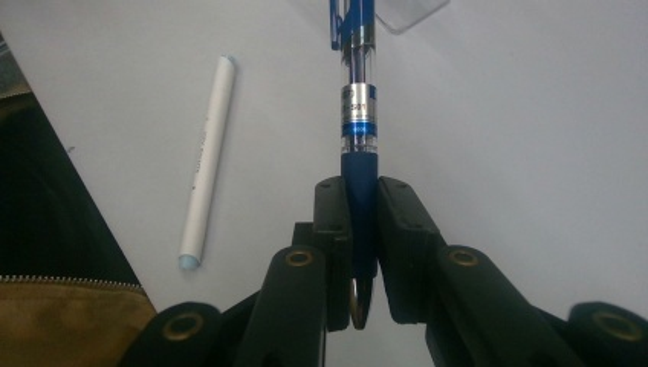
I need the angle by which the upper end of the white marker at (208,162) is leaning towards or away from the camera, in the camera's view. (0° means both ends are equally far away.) 18° away
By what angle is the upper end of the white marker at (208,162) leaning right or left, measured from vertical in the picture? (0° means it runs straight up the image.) 11° right
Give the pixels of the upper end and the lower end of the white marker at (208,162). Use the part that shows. (229,57) and (187,268)
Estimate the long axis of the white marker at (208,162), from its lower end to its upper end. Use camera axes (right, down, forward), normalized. (0.09, -0.96, 0.27)
